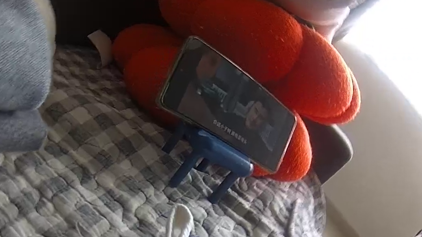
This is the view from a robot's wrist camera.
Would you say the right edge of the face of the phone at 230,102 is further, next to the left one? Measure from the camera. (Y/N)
Y
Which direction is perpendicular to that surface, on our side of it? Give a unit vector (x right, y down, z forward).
[0.57, 0.03, -0.82]
